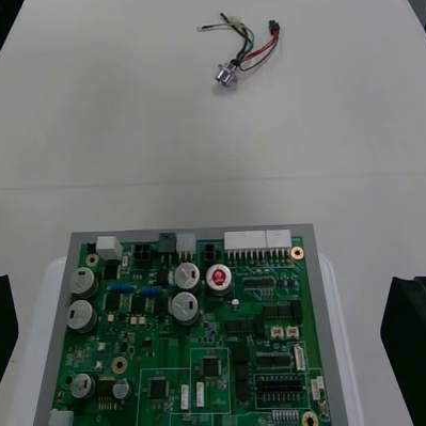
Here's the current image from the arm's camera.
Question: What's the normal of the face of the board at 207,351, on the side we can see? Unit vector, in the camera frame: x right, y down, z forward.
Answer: (-0.07, -0.41, -0.91)

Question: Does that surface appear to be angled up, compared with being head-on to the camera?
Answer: Yes

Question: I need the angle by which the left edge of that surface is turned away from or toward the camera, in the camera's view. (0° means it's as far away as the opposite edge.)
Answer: 5 deg away

